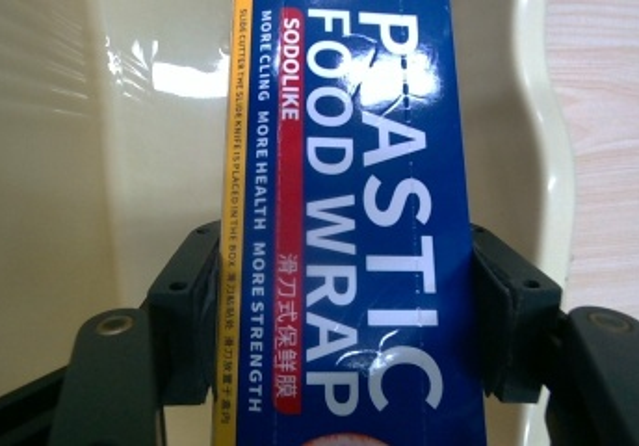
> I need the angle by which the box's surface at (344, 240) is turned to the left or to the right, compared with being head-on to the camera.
right by 9 deg
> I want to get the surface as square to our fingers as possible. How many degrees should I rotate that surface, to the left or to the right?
turn it left by 3 deg
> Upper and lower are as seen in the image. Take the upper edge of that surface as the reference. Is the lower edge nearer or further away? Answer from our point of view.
nearer
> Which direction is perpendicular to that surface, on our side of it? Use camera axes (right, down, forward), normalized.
(0.10, -0.19, -0.98)
